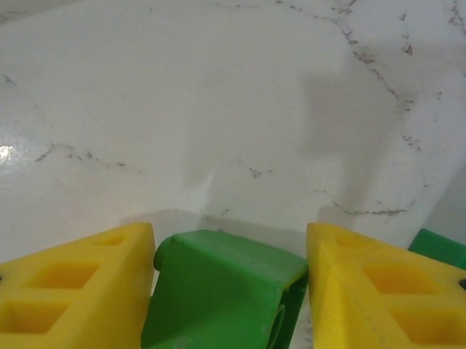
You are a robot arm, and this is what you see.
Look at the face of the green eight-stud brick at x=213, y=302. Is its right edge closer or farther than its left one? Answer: Closer.
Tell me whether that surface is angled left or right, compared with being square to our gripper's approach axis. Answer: Left.
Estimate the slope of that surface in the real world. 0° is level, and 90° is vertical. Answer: 30 deg.
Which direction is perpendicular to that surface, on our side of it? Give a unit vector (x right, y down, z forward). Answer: x=-0.38, y=-0.04, z=-0.92
